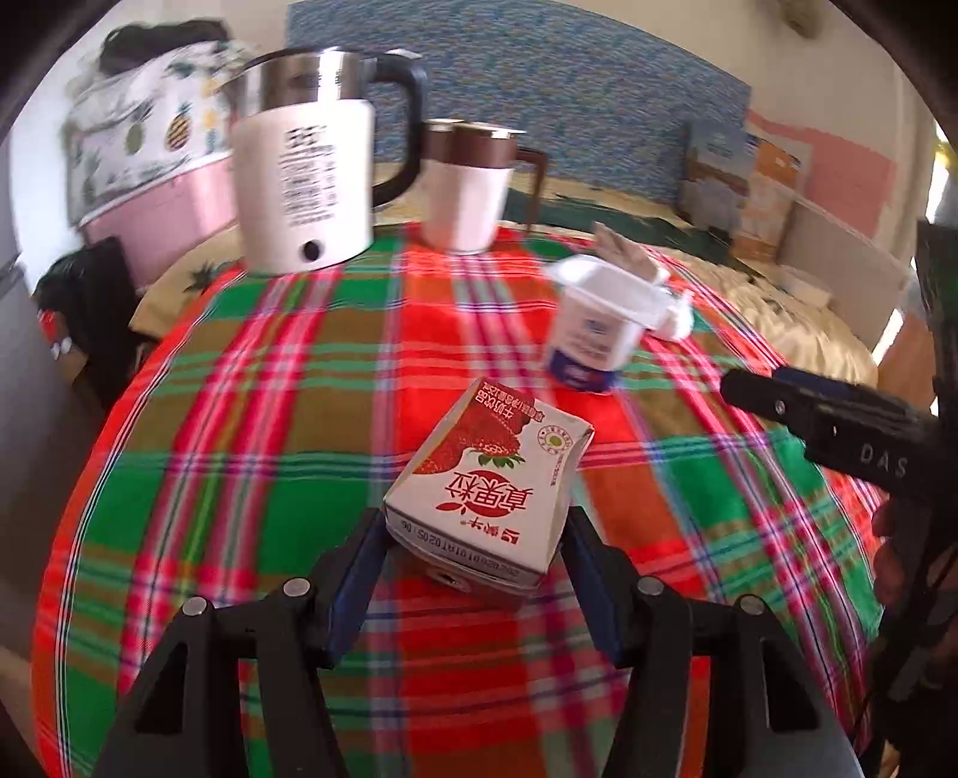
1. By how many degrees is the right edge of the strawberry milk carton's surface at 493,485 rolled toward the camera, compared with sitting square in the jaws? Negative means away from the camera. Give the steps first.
Normal (right, down, forward): x=0.18, y=-0.79, z=-0.59
Line between the fingertips: x=1.00, y=0.01, z=0.02
Result: -9
